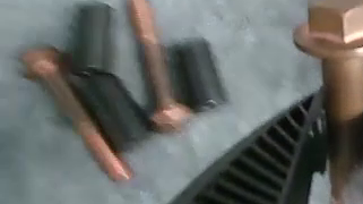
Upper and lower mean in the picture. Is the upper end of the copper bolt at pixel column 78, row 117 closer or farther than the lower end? Farther
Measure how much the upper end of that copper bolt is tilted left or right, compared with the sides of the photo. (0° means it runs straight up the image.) Left by 34 deg
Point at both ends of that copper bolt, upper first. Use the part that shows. column 32, row 49 and column 123, row 182
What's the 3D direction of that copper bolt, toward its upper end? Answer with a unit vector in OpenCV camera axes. [-0.56, -0.81, 0.17]
